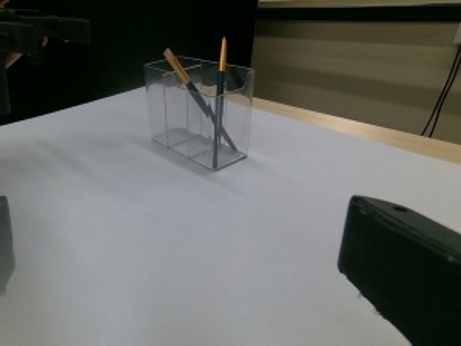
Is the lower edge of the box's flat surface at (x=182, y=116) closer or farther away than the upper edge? Farther away.
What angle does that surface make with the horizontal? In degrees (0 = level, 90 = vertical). 89°.
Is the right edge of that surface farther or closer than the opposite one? Closer.
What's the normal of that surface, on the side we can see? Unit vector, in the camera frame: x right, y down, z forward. x=-0.66, y=0.35, z=-0.67
